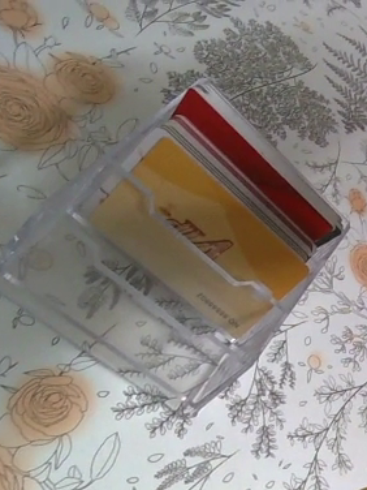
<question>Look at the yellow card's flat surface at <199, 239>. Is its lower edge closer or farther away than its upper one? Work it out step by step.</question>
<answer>Normal (right, down, forward): (-0.28, 0.32, -0.90)
Result: Farther away</answer>
